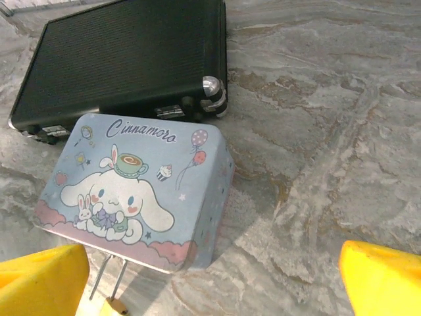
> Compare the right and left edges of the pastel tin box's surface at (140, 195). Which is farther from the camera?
the left edge
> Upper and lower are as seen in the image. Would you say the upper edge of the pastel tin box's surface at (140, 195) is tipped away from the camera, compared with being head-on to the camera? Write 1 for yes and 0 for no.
1
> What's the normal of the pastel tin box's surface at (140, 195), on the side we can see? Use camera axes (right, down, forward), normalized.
x=-0.31, y=-0.37, z=-0.88
